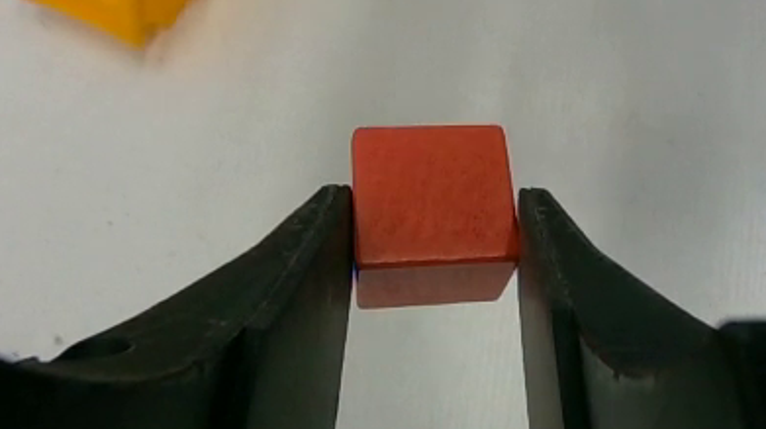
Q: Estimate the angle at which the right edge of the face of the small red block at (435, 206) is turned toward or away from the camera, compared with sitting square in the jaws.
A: away by 3 deg
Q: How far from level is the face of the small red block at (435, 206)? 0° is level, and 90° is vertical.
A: 15 deg
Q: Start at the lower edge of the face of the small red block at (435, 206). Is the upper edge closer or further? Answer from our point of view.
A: further
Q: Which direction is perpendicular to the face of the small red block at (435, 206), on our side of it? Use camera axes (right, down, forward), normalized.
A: (-0.03, -0.26, -0.97)
